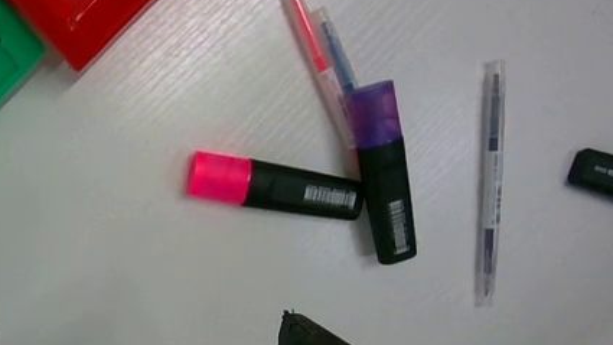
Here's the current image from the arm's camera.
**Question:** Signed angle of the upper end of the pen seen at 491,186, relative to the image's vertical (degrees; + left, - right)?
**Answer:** -2

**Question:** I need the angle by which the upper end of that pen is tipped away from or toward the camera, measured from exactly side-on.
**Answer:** 6 degrees toward

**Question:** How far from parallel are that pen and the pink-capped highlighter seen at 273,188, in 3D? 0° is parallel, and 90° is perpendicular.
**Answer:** 76 degrees

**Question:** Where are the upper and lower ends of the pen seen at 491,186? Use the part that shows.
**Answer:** 496,61 and 486,305

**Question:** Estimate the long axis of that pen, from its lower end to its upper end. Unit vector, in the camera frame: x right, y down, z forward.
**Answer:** (-0.04, -1.00, -0.07)

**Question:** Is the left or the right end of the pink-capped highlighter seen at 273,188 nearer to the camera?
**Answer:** Left

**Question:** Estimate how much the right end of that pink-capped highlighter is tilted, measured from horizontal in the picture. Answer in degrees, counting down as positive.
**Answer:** 10

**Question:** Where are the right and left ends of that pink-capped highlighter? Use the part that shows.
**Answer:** 362,203 and 189,174

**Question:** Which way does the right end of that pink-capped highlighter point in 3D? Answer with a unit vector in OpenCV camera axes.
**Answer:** (0.90, 0.18, 0.41)

